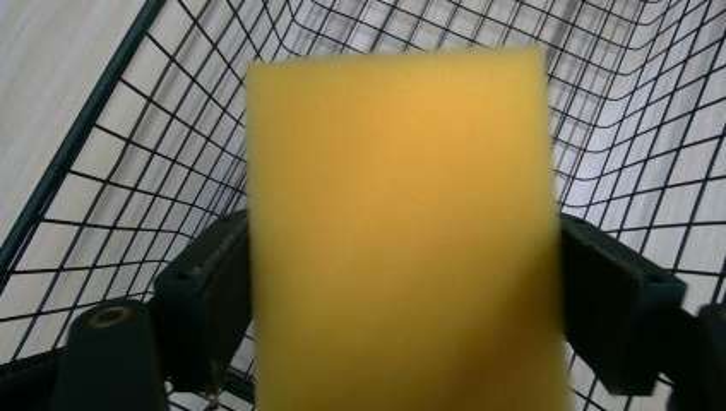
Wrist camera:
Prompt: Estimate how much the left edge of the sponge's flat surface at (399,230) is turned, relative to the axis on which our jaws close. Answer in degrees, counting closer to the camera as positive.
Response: 0

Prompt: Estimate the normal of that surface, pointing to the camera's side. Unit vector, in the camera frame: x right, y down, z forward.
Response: x=0.01, y=-0.01, z=-1.00

